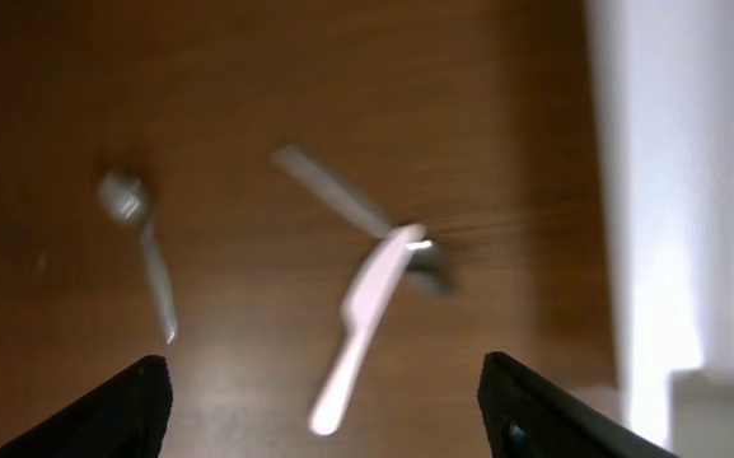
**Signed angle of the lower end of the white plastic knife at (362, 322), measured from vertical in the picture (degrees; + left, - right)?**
20

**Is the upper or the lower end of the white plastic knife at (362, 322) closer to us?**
Upper.

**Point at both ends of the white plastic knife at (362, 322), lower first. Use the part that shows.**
(320, 436) and (401, 217)

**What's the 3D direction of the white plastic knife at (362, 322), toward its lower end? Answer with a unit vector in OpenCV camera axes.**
x=-0.31, y=0.91, z=0.27

